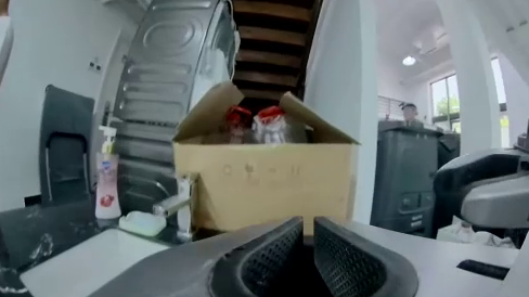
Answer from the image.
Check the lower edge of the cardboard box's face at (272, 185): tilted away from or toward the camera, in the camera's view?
Away from the camera
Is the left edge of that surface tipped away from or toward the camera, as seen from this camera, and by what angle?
4 degrees away from the camera
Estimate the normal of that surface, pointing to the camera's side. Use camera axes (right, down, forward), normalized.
[-0.11, 0.13, -0.99]
